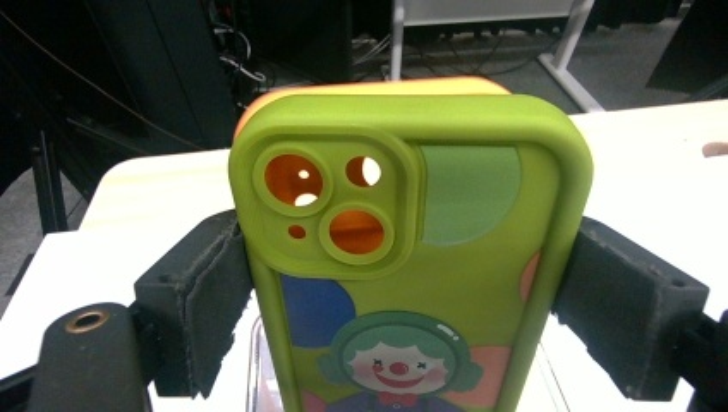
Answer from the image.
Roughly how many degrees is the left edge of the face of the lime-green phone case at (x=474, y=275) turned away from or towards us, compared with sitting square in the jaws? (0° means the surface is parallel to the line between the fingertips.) Away by 2 degrees
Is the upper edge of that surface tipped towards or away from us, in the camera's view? Towards
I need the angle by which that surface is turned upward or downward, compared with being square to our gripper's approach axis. Down by 8 degrees
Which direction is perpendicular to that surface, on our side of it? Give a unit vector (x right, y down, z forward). [-0.04, 0.43, -0.90]
